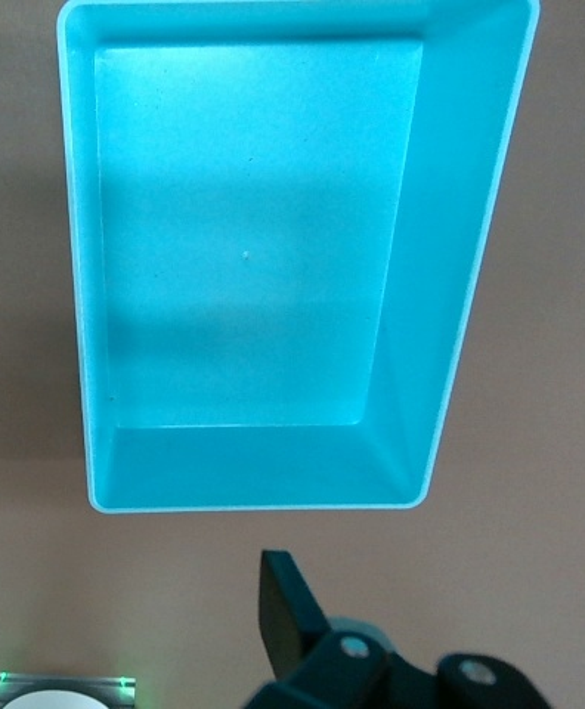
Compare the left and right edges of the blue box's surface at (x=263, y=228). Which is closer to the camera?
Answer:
the left edge
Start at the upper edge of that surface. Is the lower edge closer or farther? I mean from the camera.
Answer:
farther
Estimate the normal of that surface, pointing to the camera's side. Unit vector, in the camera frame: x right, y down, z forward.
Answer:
x=0.23, y=0.40, z=-0.89
